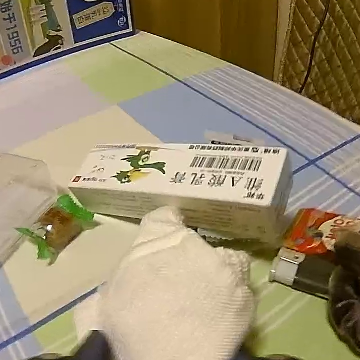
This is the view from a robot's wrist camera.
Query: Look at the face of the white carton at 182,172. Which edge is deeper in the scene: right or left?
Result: Left.
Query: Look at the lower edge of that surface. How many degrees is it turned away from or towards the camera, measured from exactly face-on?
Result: 48 deg towards.
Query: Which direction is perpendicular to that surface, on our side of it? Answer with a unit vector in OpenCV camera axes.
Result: [-0.30, -0.69, -0.65]
